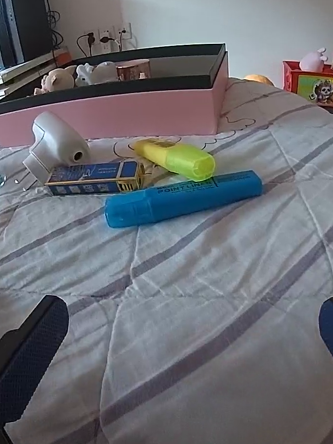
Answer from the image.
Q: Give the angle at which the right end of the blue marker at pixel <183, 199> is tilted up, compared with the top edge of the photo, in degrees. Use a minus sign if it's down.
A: 13
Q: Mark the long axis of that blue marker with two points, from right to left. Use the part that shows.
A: <261, 181> and <105, 217>
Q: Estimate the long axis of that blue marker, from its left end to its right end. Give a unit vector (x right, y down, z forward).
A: (0.97, -0.23, 0.05)
